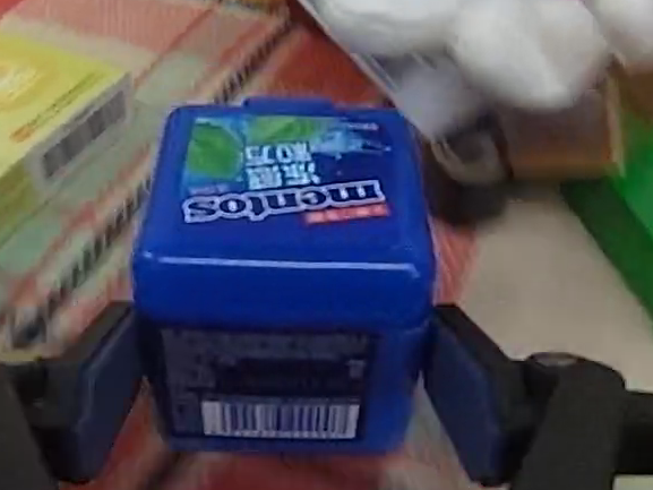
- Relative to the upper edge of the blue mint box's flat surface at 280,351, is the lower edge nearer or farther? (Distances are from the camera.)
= farther
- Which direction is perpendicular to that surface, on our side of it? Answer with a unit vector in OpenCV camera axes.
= (0.02, 0.60, -0.80)
